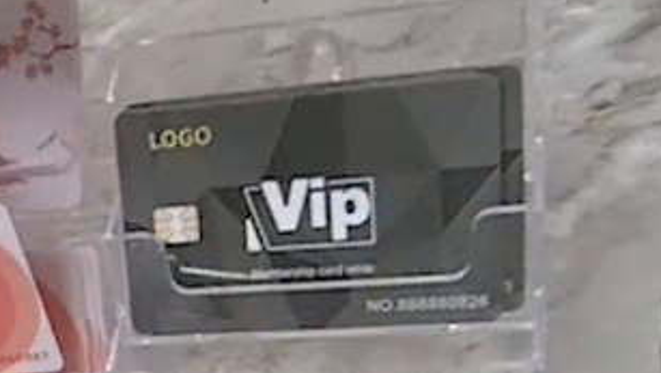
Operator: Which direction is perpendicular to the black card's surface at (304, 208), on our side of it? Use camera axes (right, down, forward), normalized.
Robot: x=-0.26, y=-0.06, z=-0.96
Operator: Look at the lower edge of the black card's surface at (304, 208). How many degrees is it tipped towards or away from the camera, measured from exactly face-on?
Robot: Towards by 3°
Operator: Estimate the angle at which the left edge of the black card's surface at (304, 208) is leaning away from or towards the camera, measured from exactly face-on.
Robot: Away by 16°
